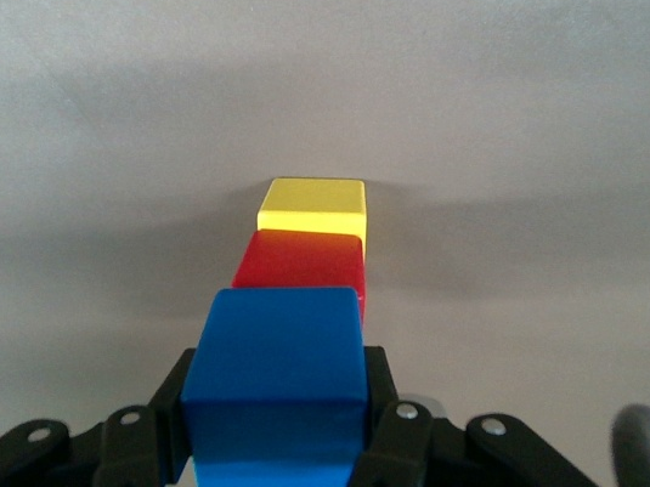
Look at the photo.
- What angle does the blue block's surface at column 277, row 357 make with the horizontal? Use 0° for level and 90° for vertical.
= 86 degrees
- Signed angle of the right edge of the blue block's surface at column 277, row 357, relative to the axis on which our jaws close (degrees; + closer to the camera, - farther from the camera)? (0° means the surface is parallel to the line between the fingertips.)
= 3
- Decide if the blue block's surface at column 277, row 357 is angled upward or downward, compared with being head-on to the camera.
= Upward
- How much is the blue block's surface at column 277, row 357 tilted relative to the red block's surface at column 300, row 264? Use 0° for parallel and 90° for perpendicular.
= 5 degrees
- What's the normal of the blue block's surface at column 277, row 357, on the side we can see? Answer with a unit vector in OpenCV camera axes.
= (-0.05, -0.86, -0.50)
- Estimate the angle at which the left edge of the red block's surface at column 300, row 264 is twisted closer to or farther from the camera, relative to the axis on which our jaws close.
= Closer to the camera by 2 degrees
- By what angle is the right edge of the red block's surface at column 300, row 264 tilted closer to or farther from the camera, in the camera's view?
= Farther from the camera by 2 degrees
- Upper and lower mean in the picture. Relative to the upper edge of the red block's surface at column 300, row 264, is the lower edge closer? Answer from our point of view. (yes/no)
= Yes
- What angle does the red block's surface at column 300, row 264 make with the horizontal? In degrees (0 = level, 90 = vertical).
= 88 degrees
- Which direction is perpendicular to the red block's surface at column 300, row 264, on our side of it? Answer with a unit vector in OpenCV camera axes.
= (0.04, -0.87, -0.48)
